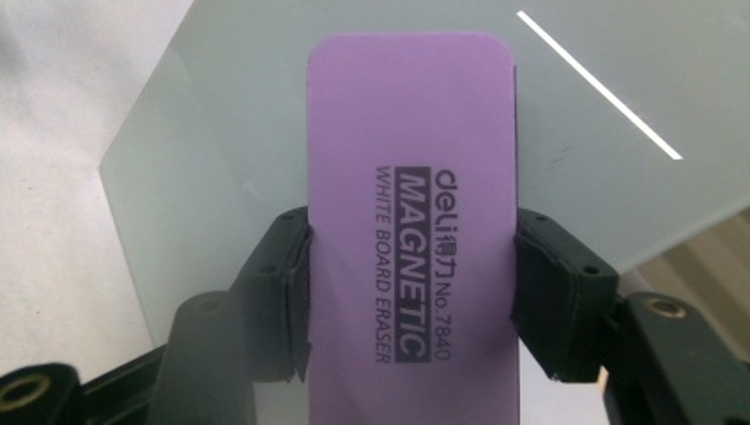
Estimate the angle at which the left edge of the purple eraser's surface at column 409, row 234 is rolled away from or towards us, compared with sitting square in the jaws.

4° away from us

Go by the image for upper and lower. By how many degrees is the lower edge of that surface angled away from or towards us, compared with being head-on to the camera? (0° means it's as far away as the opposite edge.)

3° away from us

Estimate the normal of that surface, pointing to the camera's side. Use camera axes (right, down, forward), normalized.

(-0.07, 0.00, -1.00)

